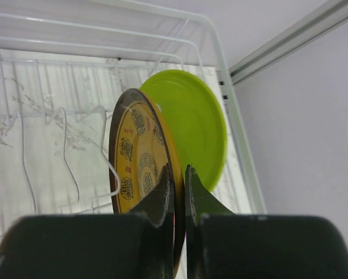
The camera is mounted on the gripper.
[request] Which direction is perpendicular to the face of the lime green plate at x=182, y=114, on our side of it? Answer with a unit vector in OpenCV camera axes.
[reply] x=-0.57, y=0.06, z=-0.82
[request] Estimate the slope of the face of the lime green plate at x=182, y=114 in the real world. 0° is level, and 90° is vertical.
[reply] 68°
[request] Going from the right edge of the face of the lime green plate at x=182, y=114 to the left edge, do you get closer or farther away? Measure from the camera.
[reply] Farther away
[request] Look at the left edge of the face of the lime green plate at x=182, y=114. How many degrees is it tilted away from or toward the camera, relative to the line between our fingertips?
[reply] Away by 33°
